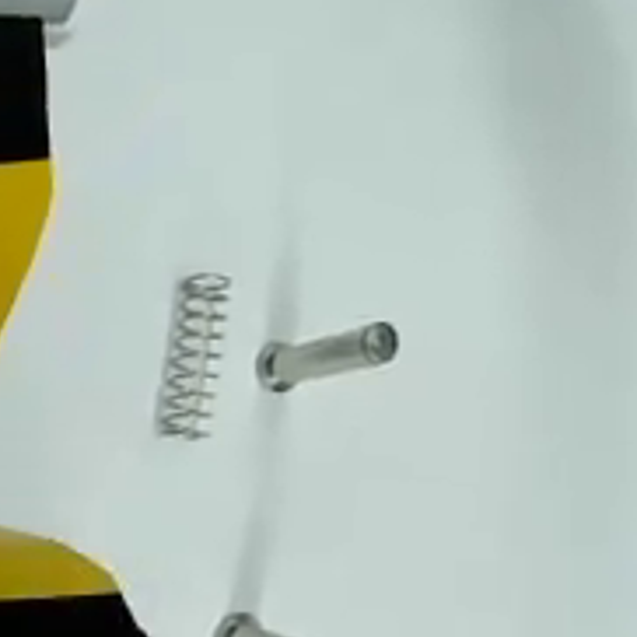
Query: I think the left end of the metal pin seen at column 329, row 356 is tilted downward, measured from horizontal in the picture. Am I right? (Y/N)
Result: Y
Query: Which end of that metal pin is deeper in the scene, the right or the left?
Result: Left
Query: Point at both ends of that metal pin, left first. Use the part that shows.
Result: column 260, row 371 and column 398, row 339
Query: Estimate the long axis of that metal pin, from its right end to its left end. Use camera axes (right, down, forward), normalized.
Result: (-0.57, 0.16, 0.80)
